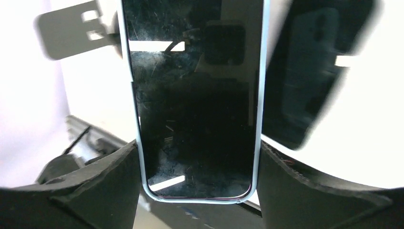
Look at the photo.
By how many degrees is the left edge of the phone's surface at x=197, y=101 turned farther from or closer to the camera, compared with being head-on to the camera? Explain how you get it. Normal (right, down, forward): x=-0.06, y=0.27, z=-0.96
Result: 4° farther from the camera
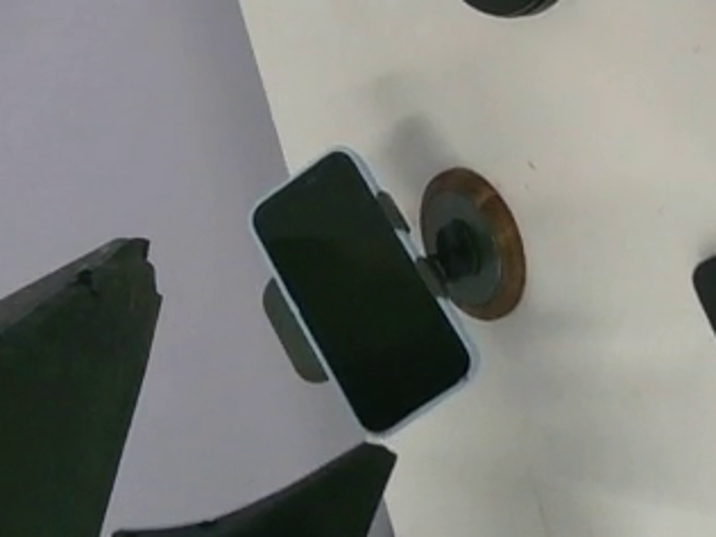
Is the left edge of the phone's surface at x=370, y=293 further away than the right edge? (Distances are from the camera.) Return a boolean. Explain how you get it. Normal (right, down, forward): x=-0.40, y=-0.08, z=-0.91
Result: true
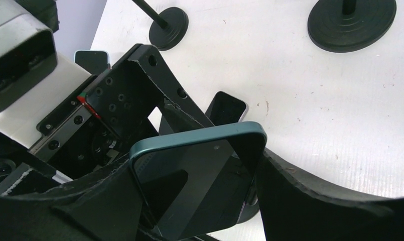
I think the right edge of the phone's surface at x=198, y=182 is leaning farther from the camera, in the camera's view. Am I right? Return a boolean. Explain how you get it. Normal (right, down, forward): x=0.20, y=0.56, z=-0.80
Result: true
